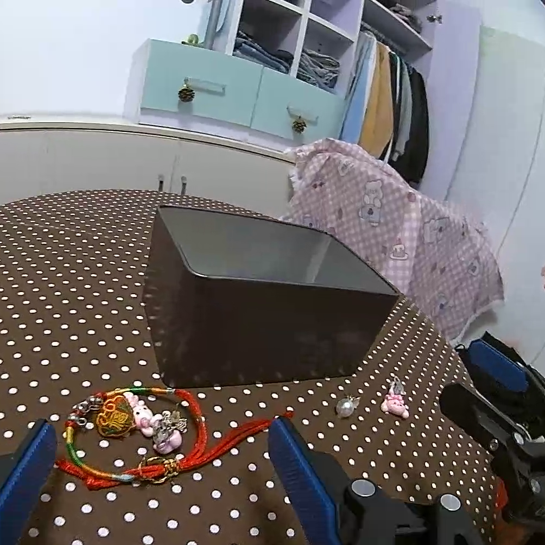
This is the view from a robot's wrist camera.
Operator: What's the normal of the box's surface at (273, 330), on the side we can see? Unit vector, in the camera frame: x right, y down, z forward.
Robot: [0.43, 0.50, -0.75]
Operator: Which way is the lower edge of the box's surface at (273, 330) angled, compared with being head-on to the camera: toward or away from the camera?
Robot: away from the camera
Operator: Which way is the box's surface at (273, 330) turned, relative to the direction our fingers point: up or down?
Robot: down
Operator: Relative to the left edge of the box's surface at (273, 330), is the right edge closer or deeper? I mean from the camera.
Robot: deeper
